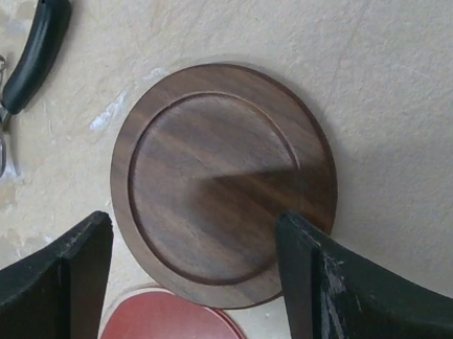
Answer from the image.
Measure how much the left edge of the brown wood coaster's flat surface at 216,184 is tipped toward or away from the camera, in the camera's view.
23 degrees away

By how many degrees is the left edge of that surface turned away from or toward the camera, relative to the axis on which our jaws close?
25 degrees away

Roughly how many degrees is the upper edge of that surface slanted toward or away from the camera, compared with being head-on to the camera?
8 degrees toward

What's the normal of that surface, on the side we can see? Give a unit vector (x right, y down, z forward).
x=-0.37, y=0.10, z=-0.92

